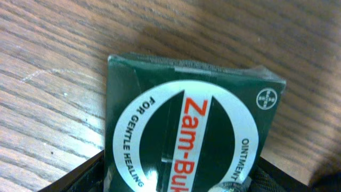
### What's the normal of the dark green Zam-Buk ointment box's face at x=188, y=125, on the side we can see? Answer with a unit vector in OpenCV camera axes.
[0.01, 0.27, -0.96]

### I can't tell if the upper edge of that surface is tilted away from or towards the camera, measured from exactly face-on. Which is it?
Towards the camera

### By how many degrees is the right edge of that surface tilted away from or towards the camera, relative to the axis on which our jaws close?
Away from the camera by 1 degree

